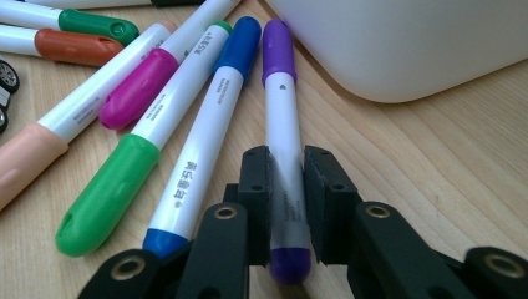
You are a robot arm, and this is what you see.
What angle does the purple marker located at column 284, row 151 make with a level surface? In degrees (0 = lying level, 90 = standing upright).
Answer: 2°
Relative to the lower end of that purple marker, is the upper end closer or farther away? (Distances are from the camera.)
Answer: farther away
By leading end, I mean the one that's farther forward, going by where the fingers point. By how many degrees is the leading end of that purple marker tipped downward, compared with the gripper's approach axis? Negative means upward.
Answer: -41
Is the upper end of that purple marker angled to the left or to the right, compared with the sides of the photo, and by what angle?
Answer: to the left by 4°
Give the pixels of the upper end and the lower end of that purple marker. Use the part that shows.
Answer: column 275, row 20 and column 293, row 283
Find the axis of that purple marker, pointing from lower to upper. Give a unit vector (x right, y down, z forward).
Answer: x=-0.02, y=-0.86, z=0.51
